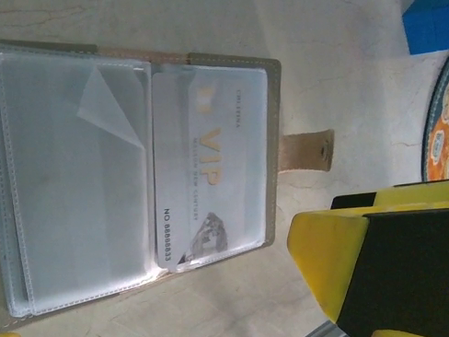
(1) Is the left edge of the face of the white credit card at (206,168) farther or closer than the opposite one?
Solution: closer
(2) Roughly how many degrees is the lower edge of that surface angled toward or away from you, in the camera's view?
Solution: 7° away
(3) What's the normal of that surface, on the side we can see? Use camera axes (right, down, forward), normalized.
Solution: [0.67, 0.10, -0.74]
